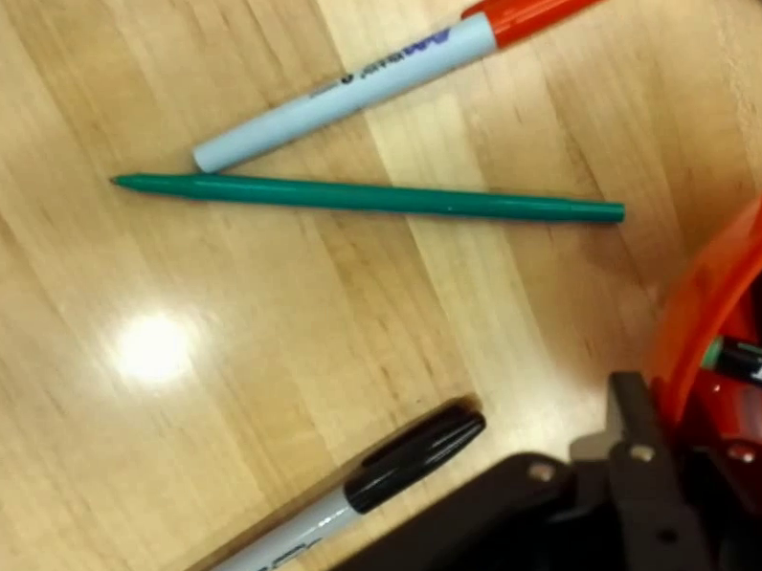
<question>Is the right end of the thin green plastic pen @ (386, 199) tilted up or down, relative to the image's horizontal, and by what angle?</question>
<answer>down by 4 degrees</answer>
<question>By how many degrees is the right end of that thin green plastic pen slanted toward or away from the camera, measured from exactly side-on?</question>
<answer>toward the camera by 5 degrees</answer>
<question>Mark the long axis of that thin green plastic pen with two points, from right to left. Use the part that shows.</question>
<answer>(624, 214) and (112, 182)</answer>
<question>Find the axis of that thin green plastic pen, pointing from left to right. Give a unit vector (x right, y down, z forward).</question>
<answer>[1.00, 0.04, -0.08]</answer>
